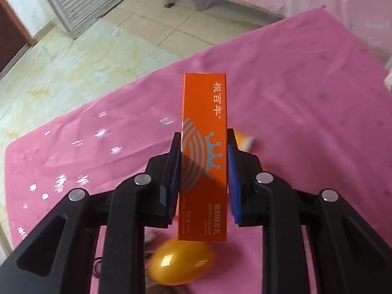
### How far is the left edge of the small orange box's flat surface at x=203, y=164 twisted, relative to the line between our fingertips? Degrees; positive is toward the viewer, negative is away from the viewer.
-3

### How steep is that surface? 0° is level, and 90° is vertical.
14 degrees.

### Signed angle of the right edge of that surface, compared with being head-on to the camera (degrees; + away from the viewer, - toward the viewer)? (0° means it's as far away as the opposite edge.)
-2

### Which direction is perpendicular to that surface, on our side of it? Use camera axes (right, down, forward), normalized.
x=-0.07, y=-0.11, z=-0.99

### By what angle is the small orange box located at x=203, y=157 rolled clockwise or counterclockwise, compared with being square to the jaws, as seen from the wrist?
0 degrees.

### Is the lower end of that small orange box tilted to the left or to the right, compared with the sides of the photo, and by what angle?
0 degrees.

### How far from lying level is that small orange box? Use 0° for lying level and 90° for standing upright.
13 degrees.

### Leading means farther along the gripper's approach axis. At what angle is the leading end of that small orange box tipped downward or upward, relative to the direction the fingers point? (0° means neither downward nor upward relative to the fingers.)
52 degrees up.

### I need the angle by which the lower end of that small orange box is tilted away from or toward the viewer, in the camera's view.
4 degrees toward.

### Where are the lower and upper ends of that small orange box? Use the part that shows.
x=203, y=240 and x=204, y=73

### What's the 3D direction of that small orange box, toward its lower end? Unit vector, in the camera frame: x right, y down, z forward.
x=-0.01, y=0.99, z=-0.11

